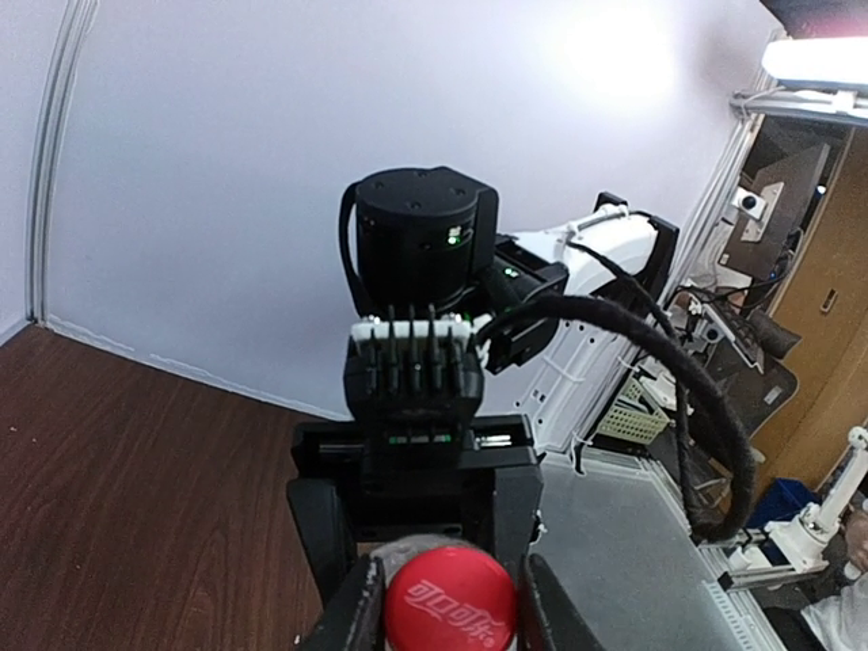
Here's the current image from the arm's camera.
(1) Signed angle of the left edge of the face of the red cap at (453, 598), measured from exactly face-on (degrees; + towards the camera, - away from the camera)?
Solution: 2
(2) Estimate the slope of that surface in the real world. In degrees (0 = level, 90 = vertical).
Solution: 39 deg.
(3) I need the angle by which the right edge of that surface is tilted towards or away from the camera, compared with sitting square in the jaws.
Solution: 2 deg away.
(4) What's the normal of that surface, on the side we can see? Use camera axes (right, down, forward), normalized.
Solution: (0.00, -0.57, -0.82)
